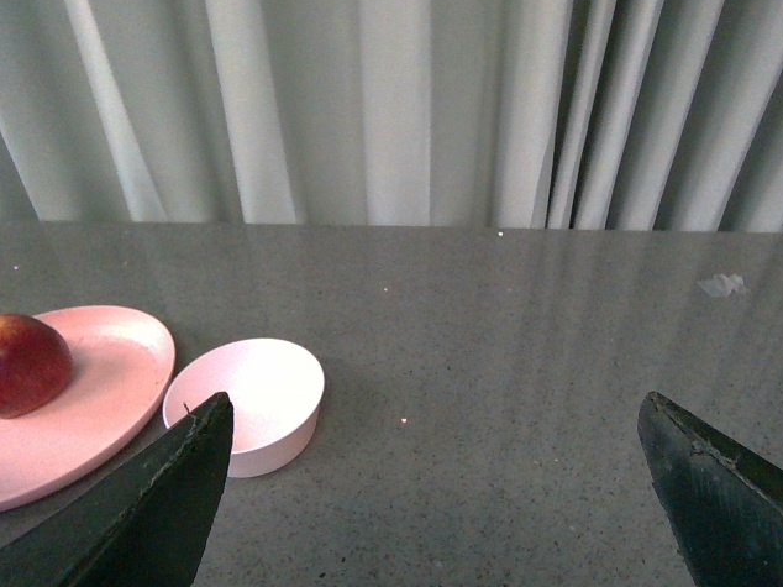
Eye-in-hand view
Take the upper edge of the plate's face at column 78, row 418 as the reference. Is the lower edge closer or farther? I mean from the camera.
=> Closer
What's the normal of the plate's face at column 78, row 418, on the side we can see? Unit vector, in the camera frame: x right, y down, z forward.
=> (0.00, -0.84, -0.53)
